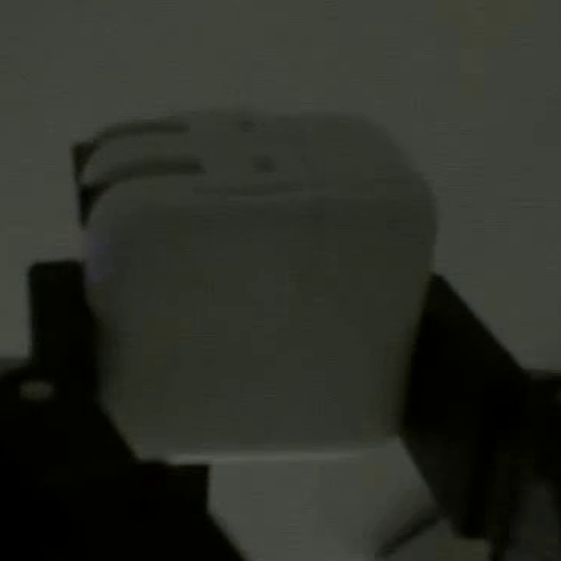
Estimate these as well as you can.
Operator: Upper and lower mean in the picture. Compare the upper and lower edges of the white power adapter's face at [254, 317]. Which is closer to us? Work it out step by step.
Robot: Normal (right, down, forward): x=0.23, y=0.47, z=-0.85
Result: upper
